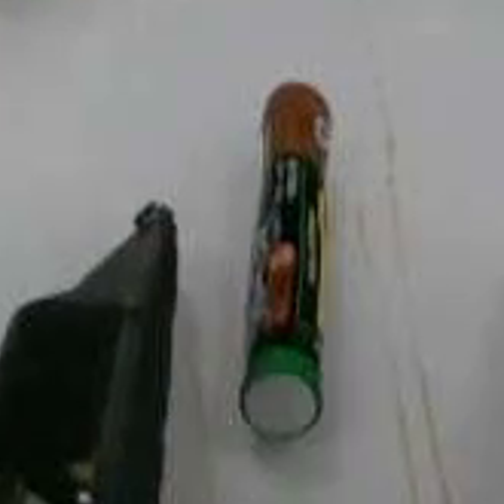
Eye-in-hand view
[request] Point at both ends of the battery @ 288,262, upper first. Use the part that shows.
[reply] 299,83 and 277,439
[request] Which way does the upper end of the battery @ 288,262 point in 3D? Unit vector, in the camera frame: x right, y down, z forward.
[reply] x=0.08, y=-0.67, z=0.74
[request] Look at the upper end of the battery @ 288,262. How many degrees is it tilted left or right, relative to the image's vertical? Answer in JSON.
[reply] {"direction": "right", "degrees": 4}
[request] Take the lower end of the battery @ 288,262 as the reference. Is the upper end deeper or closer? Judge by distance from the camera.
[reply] Deeper
